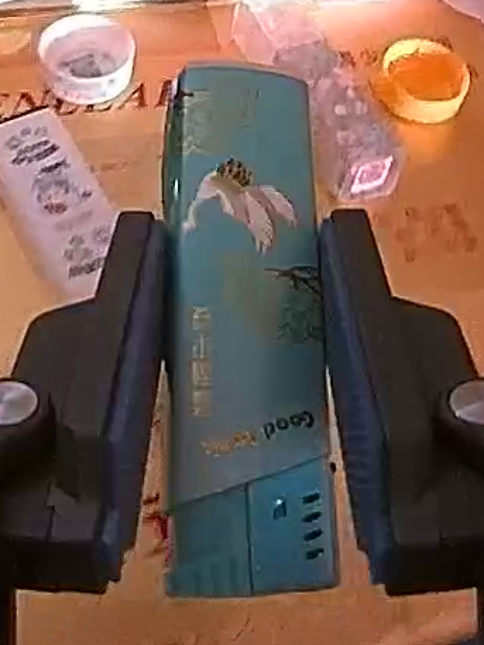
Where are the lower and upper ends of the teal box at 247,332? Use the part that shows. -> 254,596 and 241,65
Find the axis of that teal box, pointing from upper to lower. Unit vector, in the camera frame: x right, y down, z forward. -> [0.02, 0.98, -0.22]
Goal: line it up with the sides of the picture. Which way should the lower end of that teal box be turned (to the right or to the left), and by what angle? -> Turn it left by 1 degree.
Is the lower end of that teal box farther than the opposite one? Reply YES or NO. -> NO
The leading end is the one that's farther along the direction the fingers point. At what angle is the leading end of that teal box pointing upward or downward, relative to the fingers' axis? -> Up by 42 degrees.
